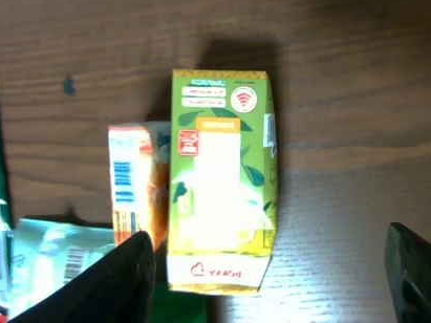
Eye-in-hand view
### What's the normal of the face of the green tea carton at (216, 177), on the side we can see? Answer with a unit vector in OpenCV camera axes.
(-0.15, 0.20, -0.97)

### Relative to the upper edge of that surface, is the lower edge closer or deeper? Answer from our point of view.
Deeper

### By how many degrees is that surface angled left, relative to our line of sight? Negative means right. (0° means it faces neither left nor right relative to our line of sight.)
9

